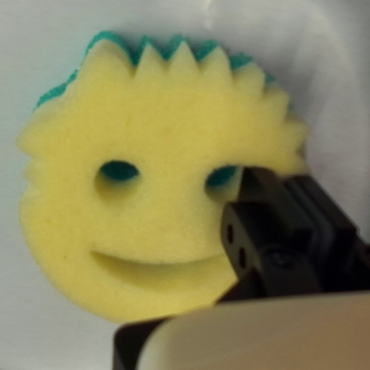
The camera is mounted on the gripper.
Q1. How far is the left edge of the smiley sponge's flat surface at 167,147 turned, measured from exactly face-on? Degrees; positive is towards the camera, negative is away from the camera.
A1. 10

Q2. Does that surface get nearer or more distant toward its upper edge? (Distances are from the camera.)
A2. Nearer.

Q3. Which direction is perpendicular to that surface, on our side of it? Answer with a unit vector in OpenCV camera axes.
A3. [0.19, 0.37, -0.91]

